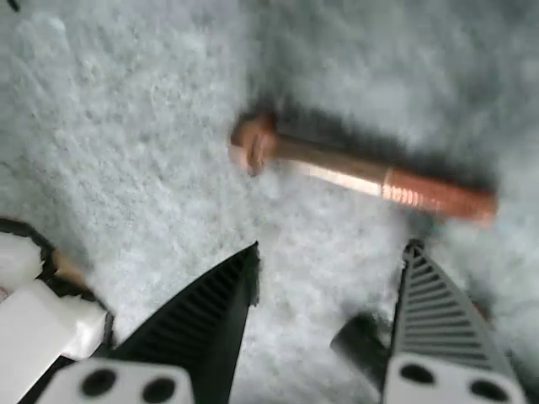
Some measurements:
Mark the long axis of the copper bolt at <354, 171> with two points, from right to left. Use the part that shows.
<493, 217> and <232, 130>

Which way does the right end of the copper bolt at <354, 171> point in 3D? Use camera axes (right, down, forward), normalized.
[0.90, 0.34, -0.28]

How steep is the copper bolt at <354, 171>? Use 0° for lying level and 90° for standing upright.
4°

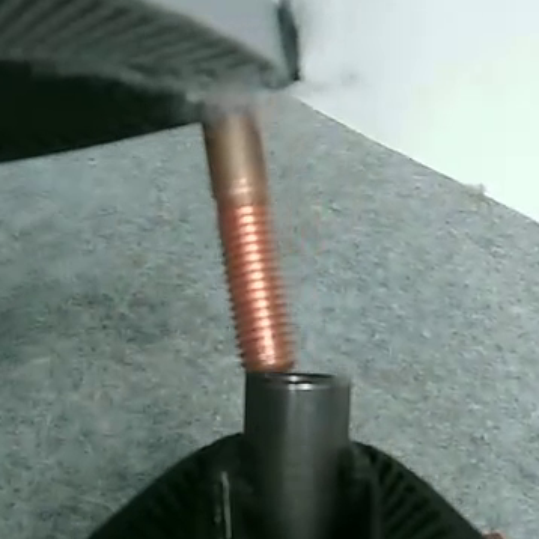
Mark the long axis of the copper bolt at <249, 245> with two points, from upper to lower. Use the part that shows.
<227, 110> and <270, 373>

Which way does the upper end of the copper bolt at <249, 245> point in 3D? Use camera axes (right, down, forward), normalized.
[-0.15, -0.99, 0.05]

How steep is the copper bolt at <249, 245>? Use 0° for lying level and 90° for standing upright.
50°

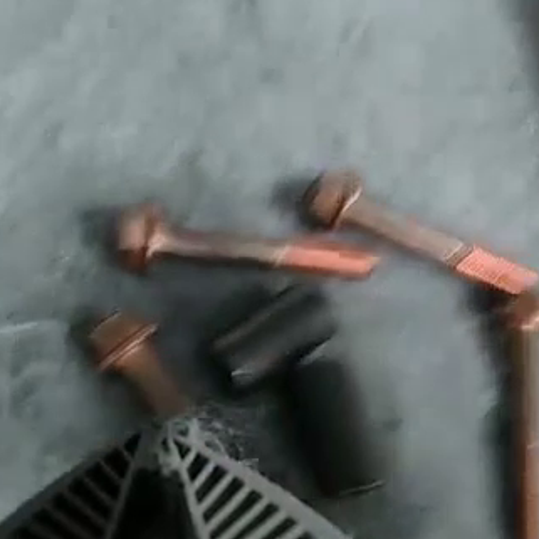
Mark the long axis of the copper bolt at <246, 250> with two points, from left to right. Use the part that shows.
<117, 235> and <378, 265>

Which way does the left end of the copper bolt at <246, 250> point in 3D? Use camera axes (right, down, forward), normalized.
[-0.94, -0.11, -0.34]

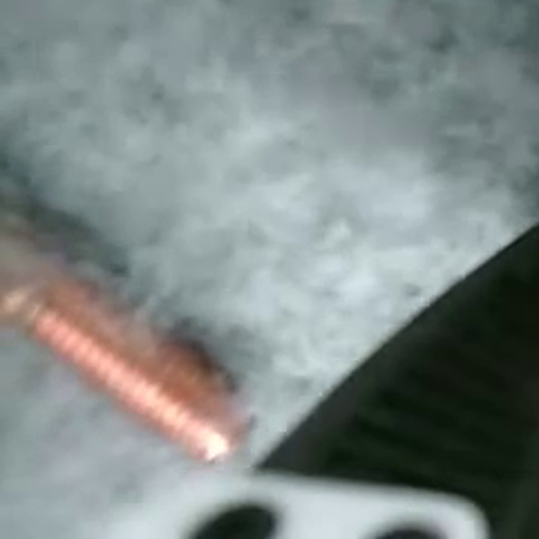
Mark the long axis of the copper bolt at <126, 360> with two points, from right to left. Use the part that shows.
<242, 438> and <6, 277>

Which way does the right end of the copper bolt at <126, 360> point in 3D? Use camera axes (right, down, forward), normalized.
[0.77, 0.62, 0.17]

